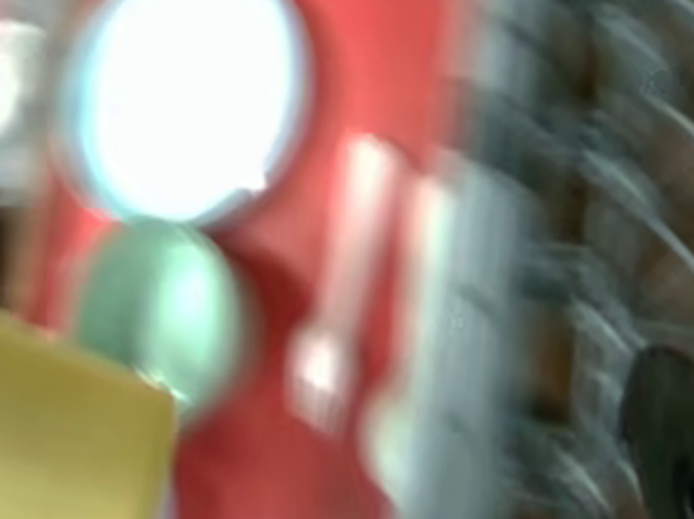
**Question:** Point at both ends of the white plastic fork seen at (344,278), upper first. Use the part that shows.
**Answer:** (379,137) and (307,429)

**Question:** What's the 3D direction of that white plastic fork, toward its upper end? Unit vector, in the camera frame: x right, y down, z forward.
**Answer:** [0.25, -0.97, -0.04]

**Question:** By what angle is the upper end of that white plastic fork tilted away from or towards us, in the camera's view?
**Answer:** Towards by 4 degrees.

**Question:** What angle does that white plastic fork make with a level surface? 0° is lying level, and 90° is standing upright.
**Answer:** 0 degrees.

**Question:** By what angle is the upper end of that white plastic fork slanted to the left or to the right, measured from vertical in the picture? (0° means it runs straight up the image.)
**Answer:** Right by 14 degrees.

